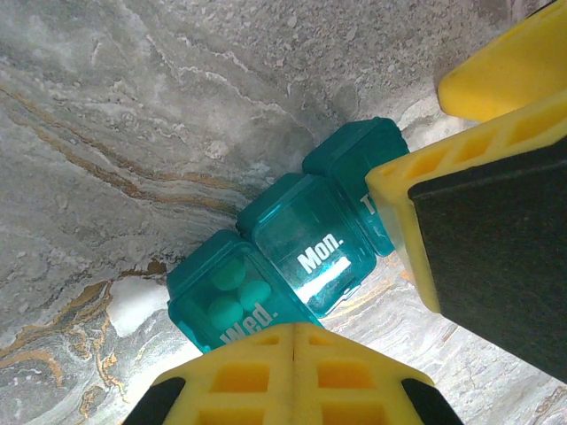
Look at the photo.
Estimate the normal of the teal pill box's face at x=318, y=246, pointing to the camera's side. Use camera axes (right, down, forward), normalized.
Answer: [0.34, 0.10, -0.93]
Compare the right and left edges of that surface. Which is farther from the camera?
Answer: right
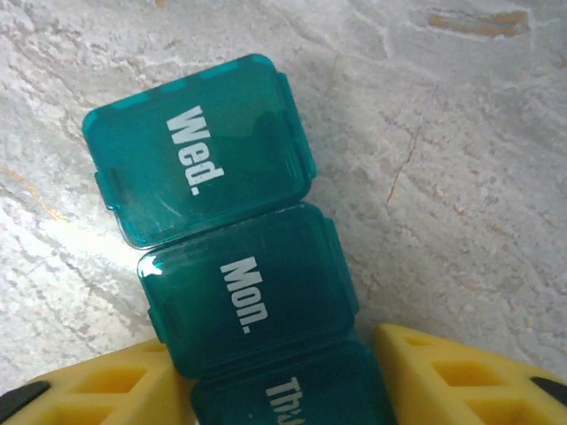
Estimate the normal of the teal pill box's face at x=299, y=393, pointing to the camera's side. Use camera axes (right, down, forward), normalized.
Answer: [0.04, 0.13, -0.99]
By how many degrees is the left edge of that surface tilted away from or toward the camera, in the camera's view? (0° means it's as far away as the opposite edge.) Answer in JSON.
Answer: {"direction": "toward", "degrees": 5}
